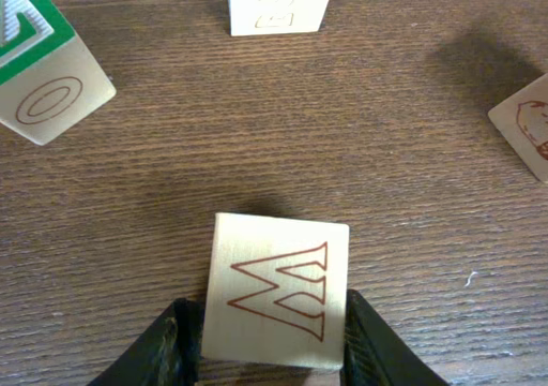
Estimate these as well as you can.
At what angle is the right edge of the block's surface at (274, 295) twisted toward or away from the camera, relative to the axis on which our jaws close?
Away by 1 deg

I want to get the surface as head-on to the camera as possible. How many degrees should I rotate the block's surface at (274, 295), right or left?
Turn it left by 4 deg

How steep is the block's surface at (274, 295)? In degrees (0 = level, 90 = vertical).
1 deg

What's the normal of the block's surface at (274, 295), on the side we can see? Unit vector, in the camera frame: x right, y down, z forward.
[0.07, -0.20, -0.98]

